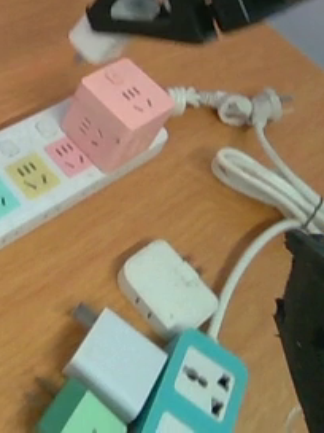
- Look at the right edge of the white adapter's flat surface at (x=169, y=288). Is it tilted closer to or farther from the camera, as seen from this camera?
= farther
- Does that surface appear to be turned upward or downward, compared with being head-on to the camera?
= up
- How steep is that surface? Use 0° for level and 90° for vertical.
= 0°
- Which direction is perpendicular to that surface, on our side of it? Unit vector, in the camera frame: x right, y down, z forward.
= [0.40, -0.53, -0.75]
